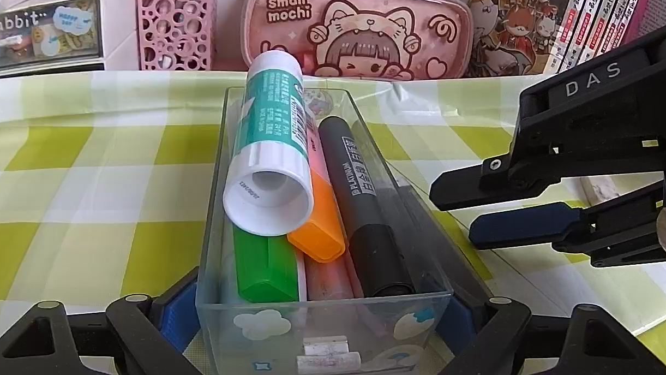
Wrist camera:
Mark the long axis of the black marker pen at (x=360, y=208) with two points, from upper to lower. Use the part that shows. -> (x=328, y=117) and (x=391, y=300)
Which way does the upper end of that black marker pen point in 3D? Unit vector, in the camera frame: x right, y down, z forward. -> (-0.15, -0.53, 0.83)
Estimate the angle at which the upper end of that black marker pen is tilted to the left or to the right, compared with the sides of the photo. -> 19 degrees to the left
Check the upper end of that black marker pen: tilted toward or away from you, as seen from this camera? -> away from me
